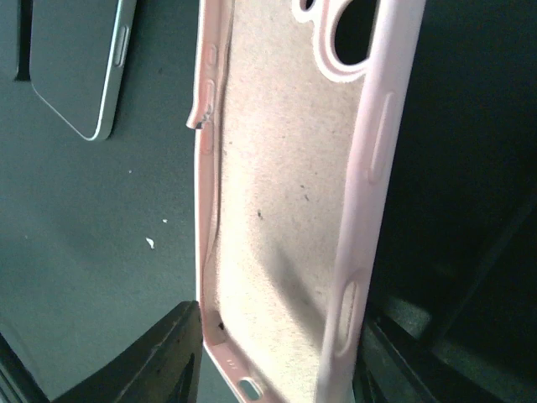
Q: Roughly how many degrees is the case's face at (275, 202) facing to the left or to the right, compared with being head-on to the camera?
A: 42° left
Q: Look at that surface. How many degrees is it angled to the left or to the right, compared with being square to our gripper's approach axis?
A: 43° left
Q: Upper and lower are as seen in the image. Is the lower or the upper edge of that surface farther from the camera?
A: Lower
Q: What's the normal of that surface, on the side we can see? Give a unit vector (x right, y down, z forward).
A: (-0.68, 0.12, -0.72)
